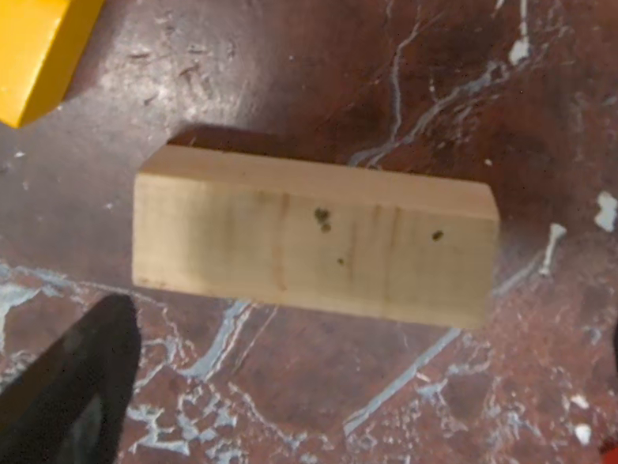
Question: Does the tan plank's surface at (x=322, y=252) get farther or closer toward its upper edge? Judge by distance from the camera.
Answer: Closer.

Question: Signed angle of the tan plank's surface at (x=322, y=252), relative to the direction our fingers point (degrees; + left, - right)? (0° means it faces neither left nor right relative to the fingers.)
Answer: 3

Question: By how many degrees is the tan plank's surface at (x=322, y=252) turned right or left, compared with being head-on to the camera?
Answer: Left by 9 degrees.

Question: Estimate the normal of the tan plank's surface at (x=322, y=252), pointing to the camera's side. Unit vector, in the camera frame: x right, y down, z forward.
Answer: x=-0.15, y=0.49, z=-0.86

